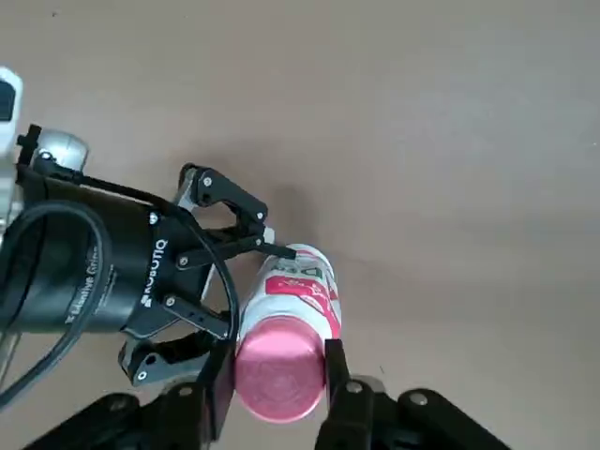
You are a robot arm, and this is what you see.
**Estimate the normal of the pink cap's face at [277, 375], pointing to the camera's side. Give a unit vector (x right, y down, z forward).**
x=-0.02, y=-0.06, z=-1.00

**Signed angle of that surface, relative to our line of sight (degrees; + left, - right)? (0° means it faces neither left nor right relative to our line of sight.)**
5

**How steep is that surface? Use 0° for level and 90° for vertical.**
9°

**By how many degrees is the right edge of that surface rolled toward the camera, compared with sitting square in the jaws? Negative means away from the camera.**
0

